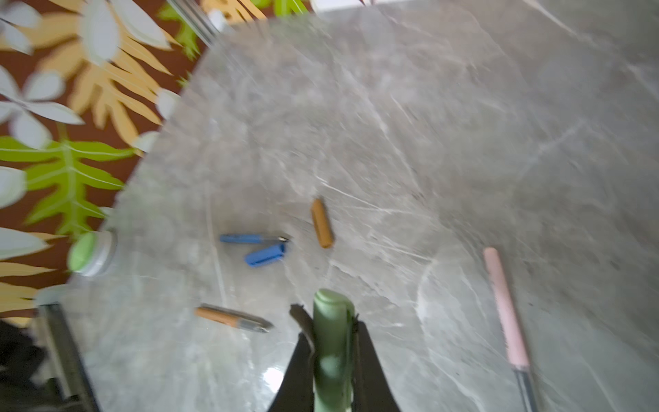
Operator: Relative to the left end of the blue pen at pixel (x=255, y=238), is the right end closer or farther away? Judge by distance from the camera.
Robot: Closer
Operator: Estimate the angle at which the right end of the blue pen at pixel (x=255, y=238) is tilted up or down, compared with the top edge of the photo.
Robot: 0°
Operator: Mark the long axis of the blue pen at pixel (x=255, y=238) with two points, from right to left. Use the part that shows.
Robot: (x=288, y=239) and (x=219, y=238)
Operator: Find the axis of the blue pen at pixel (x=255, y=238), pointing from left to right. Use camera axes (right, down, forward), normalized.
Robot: (0.93, -0.04, -0.36)
